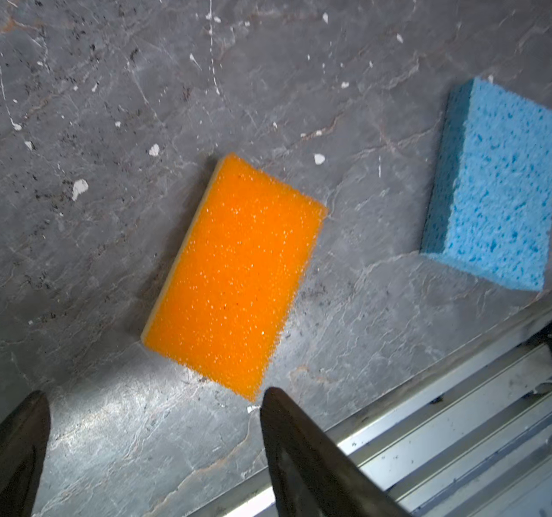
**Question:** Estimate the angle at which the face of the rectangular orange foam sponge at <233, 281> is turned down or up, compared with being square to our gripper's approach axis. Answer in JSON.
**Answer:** {"direction": "up", "degrees": 31}

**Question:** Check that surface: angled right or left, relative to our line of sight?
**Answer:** right

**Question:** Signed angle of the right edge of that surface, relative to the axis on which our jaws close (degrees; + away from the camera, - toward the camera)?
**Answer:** 5

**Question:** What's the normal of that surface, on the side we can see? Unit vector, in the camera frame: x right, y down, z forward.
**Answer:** x=0.47, y=-0.04, z=-0.88

